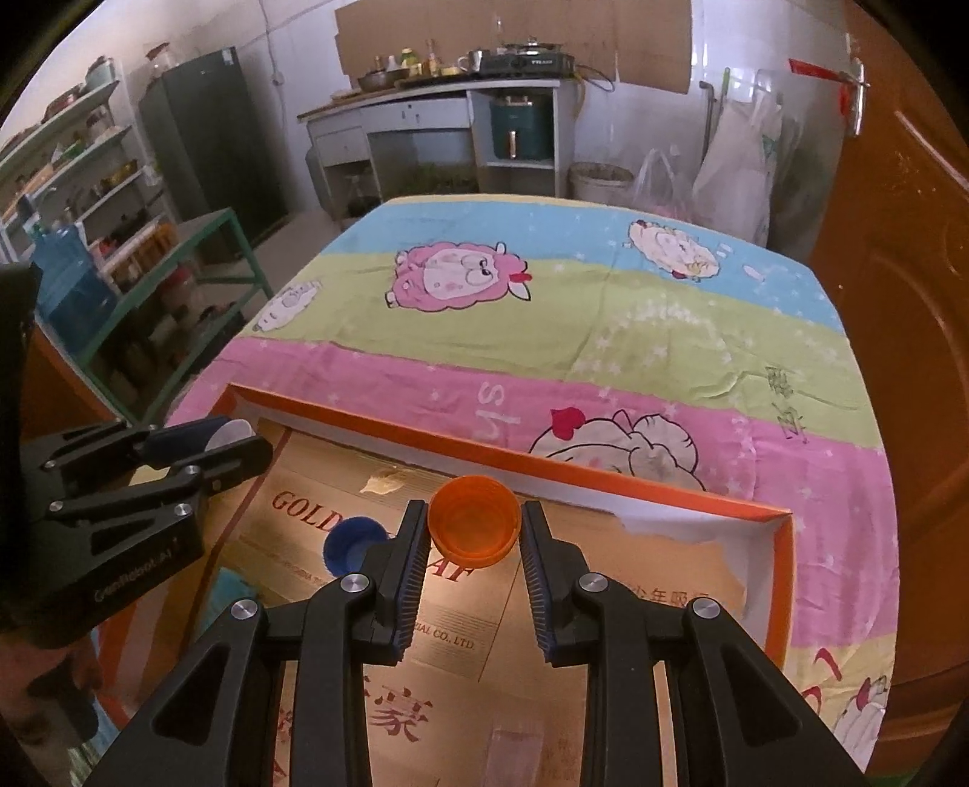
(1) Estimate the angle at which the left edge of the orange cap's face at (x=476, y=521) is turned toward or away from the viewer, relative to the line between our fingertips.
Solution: away from the viewer by 3°
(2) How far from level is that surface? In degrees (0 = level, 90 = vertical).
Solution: 11°
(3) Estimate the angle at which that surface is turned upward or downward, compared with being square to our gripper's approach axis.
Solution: upward by 41°
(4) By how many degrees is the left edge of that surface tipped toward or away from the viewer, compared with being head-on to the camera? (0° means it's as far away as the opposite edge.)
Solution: away from the viewer by 3°
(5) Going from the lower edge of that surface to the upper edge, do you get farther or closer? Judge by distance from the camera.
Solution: farther
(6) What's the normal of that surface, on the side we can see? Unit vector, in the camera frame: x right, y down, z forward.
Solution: x=-0.04, y=-0.49, z=-0.87
